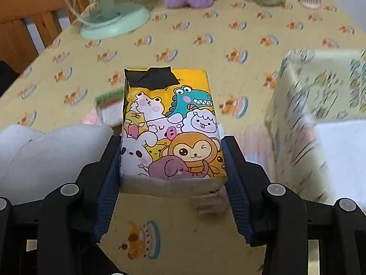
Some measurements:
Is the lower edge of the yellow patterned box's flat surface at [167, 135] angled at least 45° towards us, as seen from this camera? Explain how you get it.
Normal (right, down, forward): (0.03, -0.52, -0.85)
Result: No.
